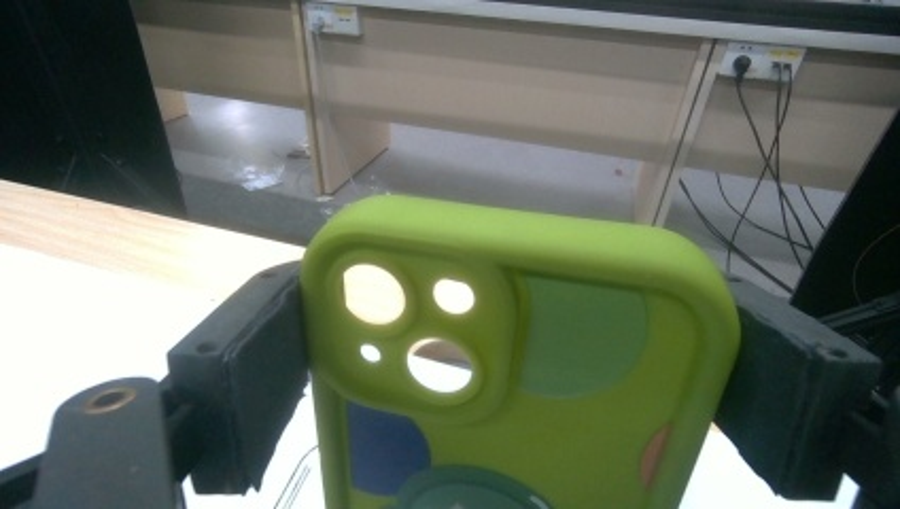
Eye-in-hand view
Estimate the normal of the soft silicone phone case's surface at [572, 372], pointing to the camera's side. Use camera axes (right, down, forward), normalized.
x=-0.18, y=0.30, z=-0.94
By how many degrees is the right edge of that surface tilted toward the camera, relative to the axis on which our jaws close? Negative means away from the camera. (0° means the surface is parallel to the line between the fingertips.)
11
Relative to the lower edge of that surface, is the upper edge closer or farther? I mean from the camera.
closer
